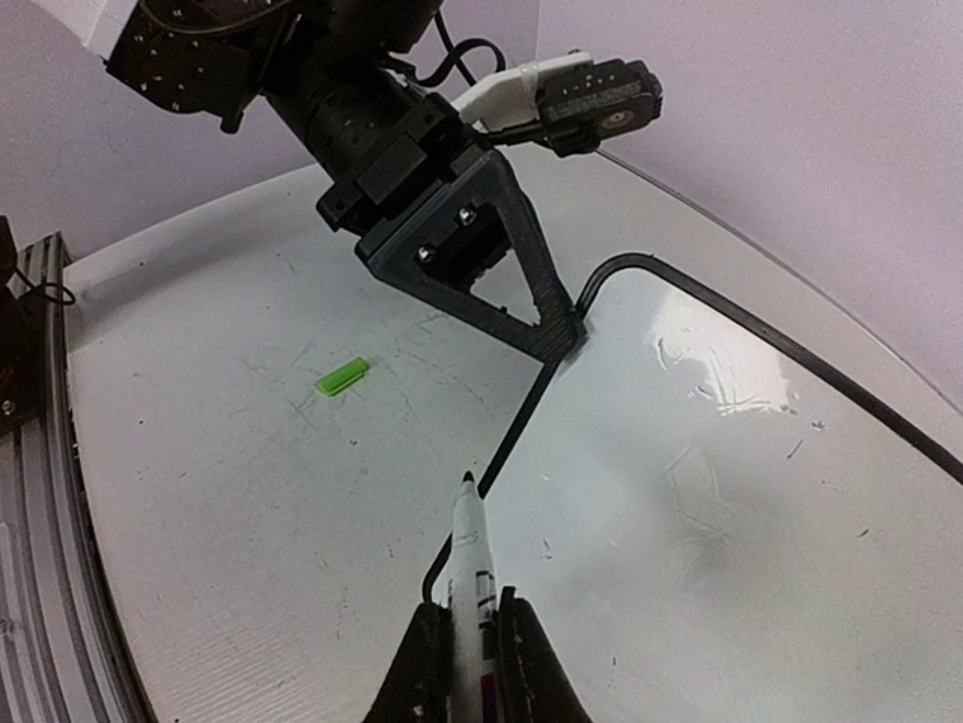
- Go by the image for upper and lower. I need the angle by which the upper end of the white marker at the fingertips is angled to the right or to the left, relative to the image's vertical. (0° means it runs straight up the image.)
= 1° left
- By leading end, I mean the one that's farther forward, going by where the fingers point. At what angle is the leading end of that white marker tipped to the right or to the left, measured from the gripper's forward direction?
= 0°
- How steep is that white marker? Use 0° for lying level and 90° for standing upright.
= 29°
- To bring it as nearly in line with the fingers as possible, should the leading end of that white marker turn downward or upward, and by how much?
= turn it 7° up
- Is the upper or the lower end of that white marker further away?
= upper
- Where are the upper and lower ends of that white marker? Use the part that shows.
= (470,473) and (475,722)
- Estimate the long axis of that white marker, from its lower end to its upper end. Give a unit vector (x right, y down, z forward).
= (-0.03, -0.33, 0.95)
